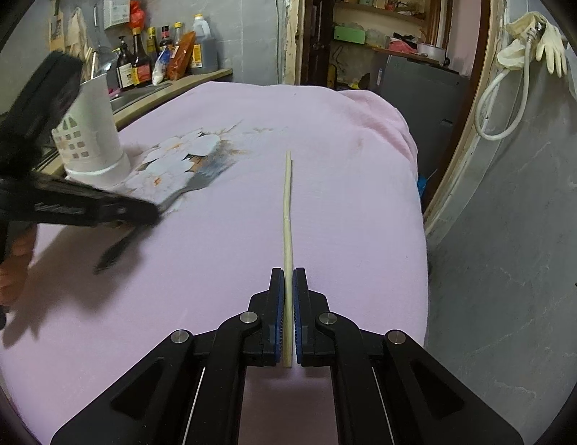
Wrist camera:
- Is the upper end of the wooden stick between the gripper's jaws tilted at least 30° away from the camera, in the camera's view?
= Yes
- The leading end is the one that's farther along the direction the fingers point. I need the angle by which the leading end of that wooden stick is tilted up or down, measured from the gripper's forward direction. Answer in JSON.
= {"direction": "up", "degrees": 29}
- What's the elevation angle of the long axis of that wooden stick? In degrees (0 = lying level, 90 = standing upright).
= 3°
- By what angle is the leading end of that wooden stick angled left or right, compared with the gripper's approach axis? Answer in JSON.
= {"direction": "none", "degrees": 0}
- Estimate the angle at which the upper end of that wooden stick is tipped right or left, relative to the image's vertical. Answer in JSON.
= {"direction": "left", "degrees": 1}
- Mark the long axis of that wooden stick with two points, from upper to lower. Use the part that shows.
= (286,151) and (289,367)
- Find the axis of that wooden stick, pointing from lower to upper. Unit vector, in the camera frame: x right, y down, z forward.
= (-0.01, -0.71, 0.70)
